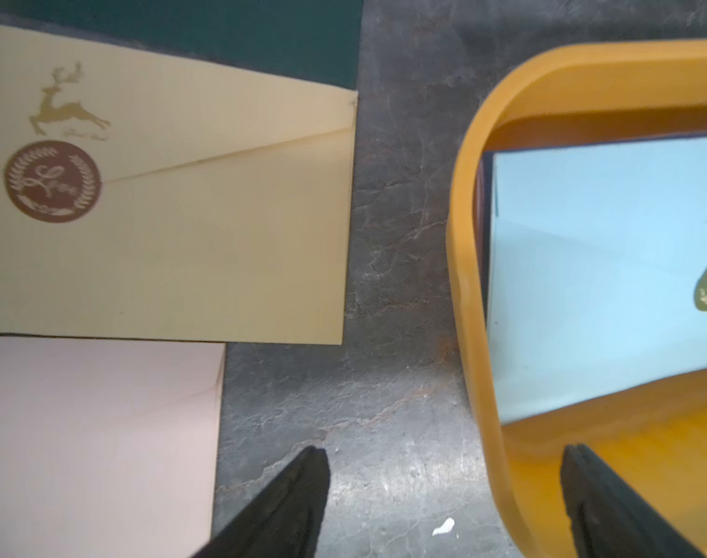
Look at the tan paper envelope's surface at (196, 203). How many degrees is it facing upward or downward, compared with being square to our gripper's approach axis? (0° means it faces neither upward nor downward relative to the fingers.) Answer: Upward by 26 degrees
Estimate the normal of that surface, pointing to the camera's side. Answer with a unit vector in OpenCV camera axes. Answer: [-0.07, 0.00, -1.00]
